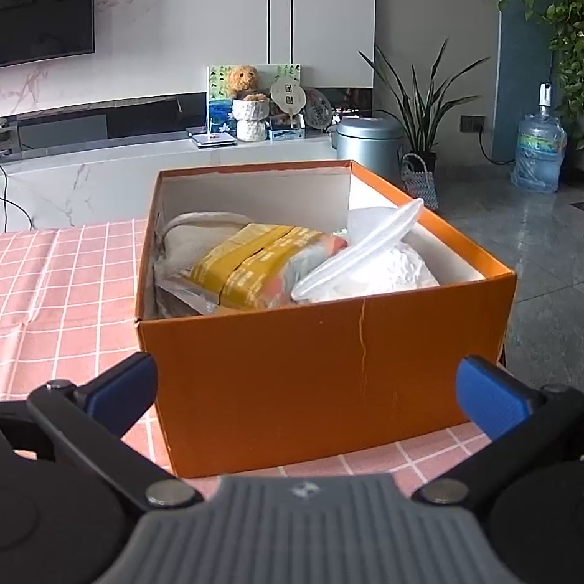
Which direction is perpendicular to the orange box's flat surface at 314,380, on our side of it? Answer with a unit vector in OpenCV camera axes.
[0.26, 0.44, -0.86]
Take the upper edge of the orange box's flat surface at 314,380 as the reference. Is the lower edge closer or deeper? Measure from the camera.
deeper
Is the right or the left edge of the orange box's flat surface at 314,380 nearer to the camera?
left
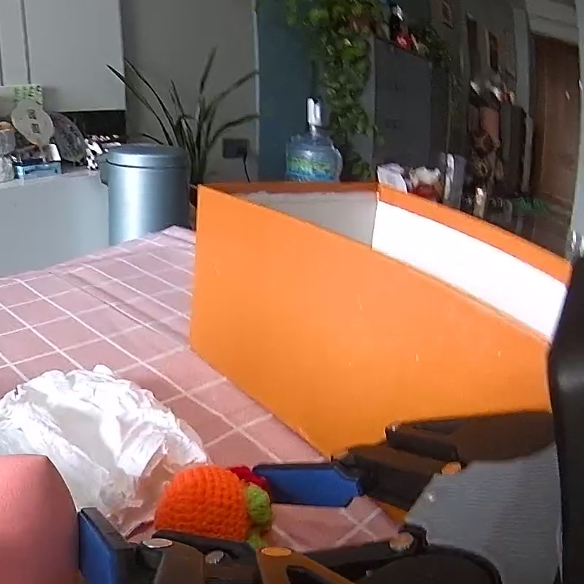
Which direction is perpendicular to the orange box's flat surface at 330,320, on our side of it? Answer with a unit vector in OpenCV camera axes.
[-0.69, 0.15, -0.71]
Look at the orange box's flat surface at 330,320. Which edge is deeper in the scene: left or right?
left
